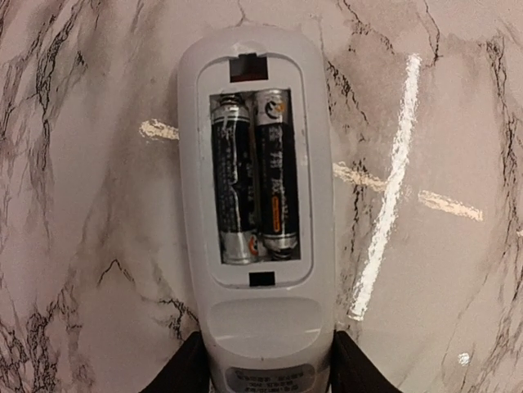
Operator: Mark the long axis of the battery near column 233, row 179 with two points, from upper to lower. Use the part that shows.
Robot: column 231, row 94 and column 238, row 264
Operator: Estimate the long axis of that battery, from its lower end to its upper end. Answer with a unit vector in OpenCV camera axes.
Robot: (-0.04, -1.00, -0.05)
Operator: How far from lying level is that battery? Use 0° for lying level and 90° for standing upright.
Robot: 1°
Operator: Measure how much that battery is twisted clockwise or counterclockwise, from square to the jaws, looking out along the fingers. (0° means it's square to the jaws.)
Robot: 1° counterclockwise
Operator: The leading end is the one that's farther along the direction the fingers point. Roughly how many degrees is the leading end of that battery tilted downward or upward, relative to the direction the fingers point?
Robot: 70° upward
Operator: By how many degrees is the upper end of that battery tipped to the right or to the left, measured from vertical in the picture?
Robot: 2° to the left
